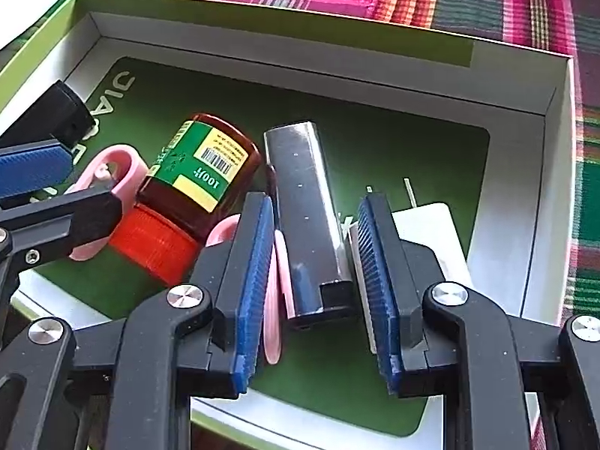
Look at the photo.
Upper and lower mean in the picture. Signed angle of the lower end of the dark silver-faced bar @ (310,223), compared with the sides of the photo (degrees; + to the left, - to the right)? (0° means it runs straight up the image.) -12
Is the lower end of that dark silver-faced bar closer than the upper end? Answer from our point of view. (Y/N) Y
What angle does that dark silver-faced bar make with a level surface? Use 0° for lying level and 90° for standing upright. 2°
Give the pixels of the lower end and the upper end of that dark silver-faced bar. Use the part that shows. (331,322) and (289,125)
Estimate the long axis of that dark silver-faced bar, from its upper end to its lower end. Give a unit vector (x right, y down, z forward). x=0.18, y=0.89, z=-0.41
